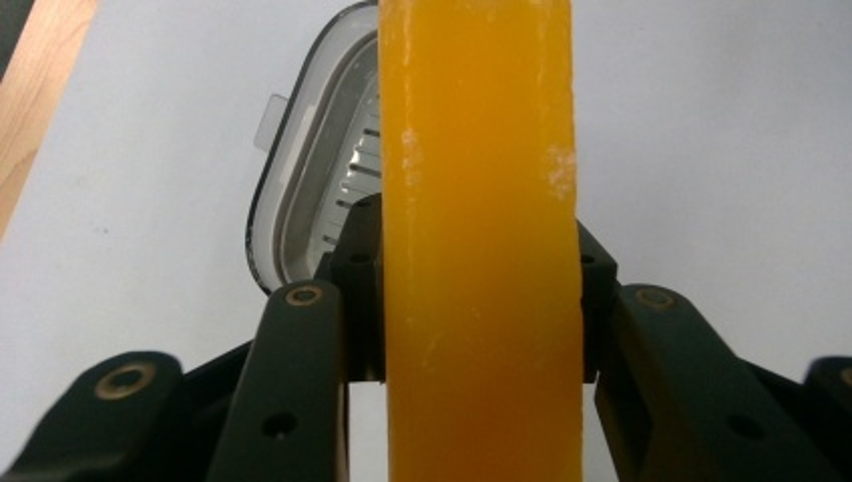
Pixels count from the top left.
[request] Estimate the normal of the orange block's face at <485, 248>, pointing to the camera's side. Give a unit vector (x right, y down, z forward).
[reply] (0.00, -0.01, -1.00)
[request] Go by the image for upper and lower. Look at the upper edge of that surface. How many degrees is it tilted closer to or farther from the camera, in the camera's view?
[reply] 0 degrees
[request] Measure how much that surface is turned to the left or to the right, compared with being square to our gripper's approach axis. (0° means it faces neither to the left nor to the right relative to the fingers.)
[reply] 0 degrees
